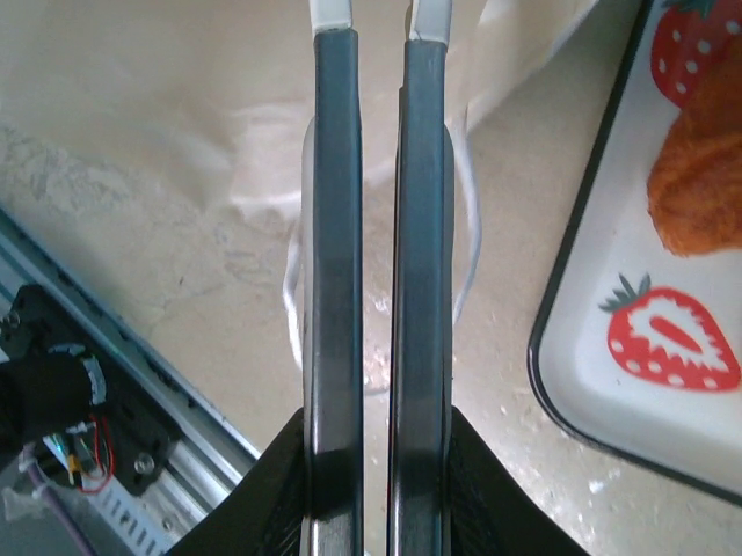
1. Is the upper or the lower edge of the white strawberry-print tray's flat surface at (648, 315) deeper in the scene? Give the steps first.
Normal (right, down, forward): x=-0.37, y=0.07, z=-0.93
Result: lower
